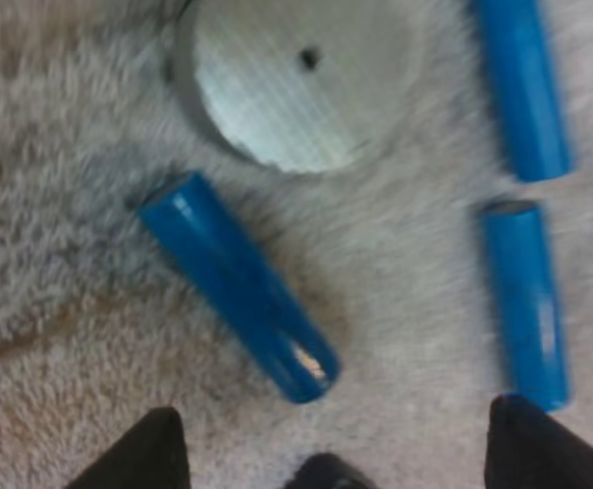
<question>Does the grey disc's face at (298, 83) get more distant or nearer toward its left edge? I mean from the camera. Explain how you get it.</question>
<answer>Normal (right, down, forward): [0.35, 0.12, -0.93]
Result: nearer</answer>
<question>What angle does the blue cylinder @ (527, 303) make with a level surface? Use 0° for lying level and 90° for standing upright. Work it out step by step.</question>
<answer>Ends: upper (506, 201); lower (549, 409)
Axis, lower to upper (right, down, forward): [-0.27, -0.94, -0.21]
Up: [0.37, 0.13, -0.92]
Result: 2 deg</answer>
